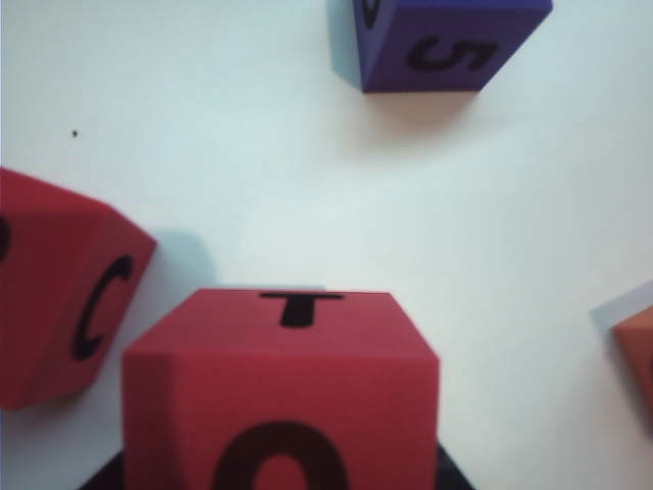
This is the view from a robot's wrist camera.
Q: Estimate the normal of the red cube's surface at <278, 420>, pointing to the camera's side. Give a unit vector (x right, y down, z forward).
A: [0.03, 0.08, -1.00]
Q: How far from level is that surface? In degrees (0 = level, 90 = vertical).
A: 15 degrees
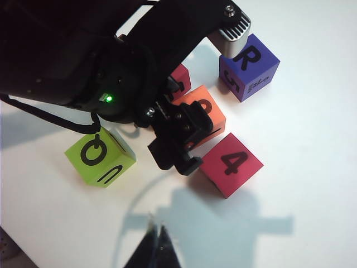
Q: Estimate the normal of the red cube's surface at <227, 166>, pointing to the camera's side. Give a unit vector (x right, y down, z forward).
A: [-0.11, -0.27, -0.96]
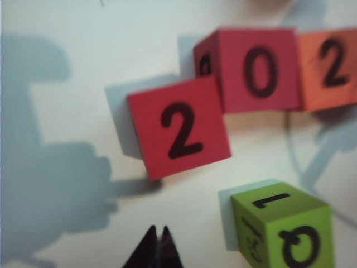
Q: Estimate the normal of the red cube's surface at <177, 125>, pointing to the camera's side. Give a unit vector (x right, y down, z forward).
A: [0.23, 0.07, -0.97]
